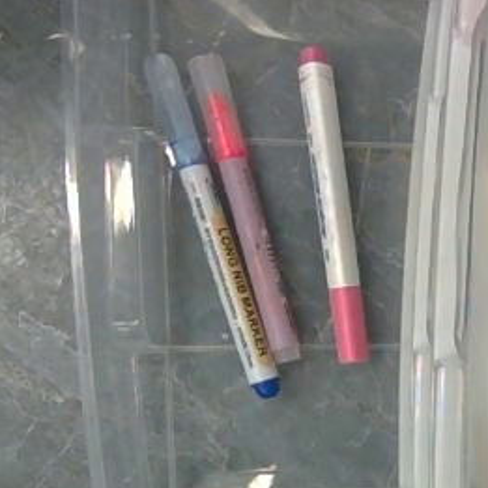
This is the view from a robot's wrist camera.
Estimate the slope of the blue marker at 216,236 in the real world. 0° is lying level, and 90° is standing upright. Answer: 2°
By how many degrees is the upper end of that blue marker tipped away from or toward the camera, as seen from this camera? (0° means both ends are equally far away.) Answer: away from the camera by 6°
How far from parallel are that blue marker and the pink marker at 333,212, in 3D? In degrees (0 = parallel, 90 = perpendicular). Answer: 10°
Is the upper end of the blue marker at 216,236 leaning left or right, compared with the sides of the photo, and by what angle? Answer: left by 19°
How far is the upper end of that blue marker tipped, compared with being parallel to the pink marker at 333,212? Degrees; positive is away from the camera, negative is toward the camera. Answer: -1
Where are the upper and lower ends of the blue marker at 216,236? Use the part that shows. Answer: 155,56 and 271,397
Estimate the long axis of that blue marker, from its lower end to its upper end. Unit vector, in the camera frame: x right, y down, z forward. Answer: x=-0.28, y=-0.96, z=0.08
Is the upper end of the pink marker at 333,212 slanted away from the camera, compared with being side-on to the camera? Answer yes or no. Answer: yes
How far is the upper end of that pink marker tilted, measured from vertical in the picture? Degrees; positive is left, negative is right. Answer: 8
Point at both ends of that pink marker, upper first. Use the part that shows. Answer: 311,47 and 354,362
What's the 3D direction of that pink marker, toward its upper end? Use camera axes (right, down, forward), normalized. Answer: x=-0.12, y=-0.99, z=0.11
